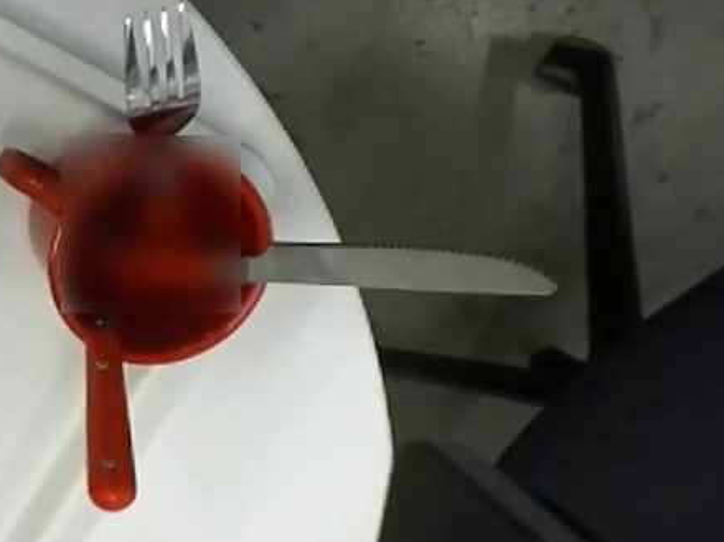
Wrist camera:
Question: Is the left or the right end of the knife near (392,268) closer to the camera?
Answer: The right end

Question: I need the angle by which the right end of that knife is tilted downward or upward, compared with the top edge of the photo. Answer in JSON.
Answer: {"direction": "down", "degrees": 3}

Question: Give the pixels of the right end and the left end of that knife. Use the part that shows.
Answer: (557,277) and (243,260)

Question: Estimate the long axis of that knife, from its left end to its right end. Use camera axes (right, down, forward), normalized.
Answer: (0.91, 0.07, -0.40)

